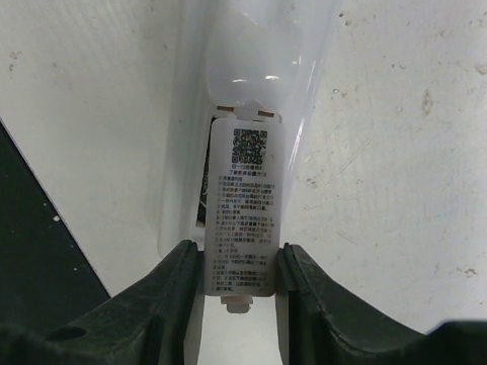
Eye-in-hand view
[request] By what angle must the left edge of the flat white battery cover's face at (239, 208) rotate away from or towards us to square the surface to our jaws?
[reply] Turn it 8° away from us
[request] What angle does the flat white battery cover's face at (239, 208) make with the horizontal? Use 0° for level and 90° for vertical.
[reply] 30°
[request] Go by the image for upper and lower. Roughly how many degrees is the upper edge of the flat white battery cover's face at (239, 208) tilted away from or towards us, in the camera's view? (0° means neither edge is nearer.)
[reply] 5° towards
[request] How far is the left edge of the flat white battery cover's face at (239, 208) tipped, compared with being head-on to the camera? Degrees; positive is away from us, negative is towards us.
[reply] -7
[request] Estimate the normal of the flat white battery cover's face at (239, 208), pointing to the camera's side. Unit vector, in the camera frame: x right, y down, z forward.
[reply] [0.13, 0.03, -0.99]
